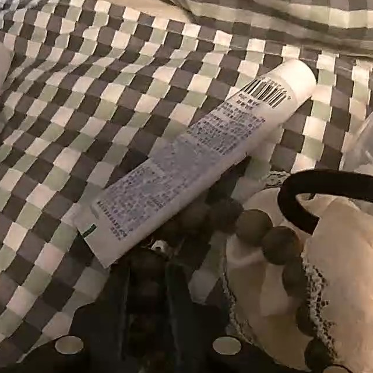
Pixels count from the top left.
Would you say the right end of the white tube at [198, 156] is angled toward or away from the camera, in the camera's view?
away
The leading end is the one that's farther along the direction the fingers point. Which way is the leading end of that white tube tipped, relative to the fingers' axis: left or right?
right
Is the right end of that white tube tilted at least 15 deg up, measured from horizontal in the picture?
yes
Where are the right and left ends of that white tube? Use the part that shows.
[308, 67] and [86, 245]
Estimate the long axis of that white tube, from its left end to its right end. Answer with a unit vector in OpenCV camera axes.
[0.76, -0.62, 0.19]
